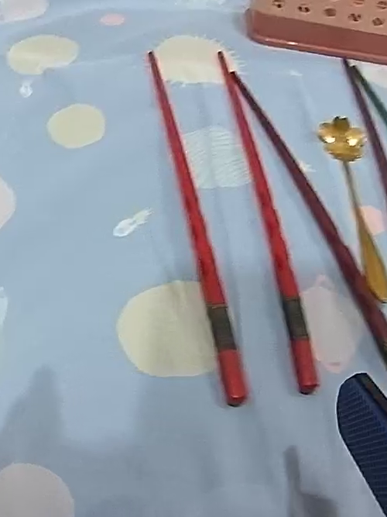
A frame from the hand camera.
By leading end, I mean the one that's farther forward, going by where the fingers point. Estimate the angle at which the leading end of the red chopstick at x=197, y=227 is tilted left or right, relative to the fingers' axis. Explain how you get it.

Ends: upper x=149, y=52; lower x=239, y=405
Axis, lower to upper (right, down, forward): x=-0.18, y=-0.79, z=0.58
Fingers: x=-0.12, y=-0.30, z=0.95
Result: 8° left

